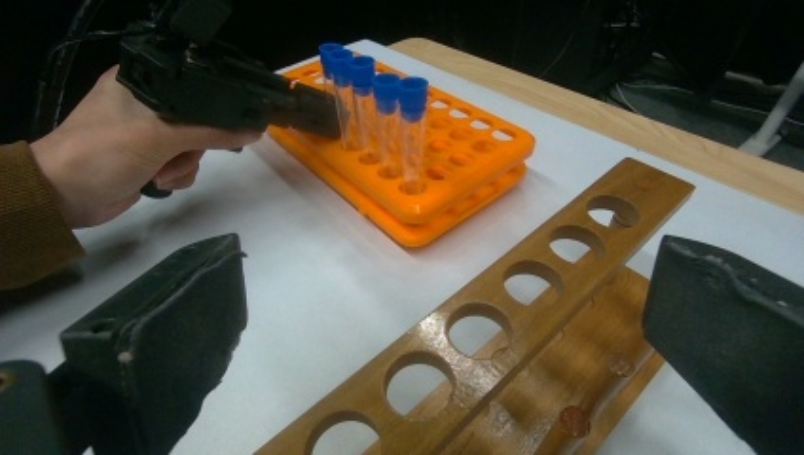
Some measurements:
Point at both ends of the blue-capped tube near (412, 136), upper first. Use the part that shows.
(413, 76) and (412, 192)
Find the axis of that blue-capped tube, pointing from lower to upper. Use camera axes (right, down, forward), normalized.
(-0.01, -0.65, -0.76)
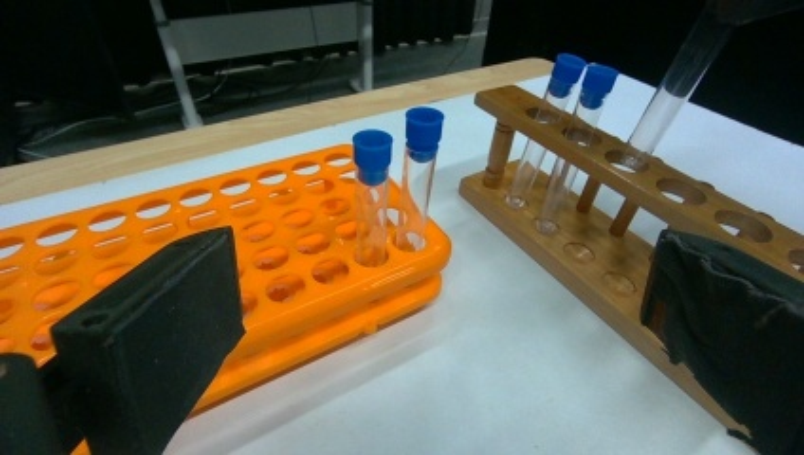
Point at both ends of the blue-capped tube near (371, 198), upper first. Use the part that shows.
(372, 130) and (370, 266)
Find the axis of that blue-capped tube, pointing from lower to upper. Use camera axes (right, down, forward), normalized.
(0.06, -0.74, -0.67)
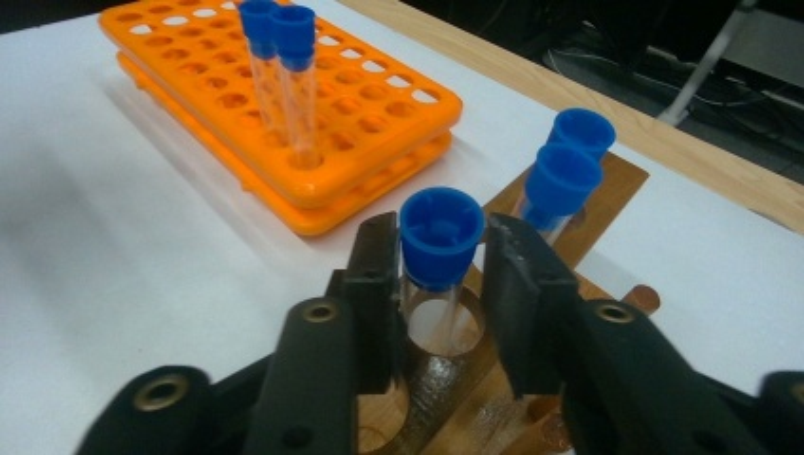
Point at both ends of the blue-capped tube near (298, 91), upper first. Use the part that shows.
(292, 6) and (303, 168)
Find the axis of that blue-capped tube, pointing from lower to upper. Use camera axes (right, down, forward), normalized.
(0.14, -0.57, -0.81)
